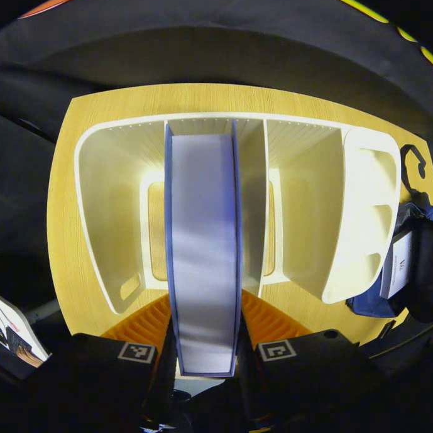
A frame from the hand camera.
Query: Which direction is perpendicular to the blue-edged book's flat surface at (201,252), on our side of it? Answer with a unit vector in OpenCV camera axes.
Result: [0.05, -0.04, -1.00]
